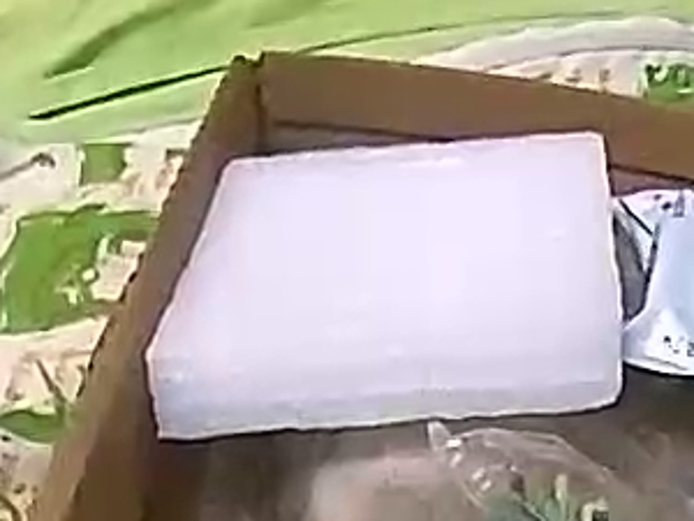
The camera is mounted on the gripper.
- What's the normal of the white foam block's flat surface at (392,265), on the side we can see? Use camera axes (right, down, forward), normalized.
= (-0.14, -0.87, -0.48)
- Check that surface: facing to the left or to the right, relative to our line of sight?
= Left.
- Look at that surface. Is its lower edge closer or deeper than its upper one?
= Closer.
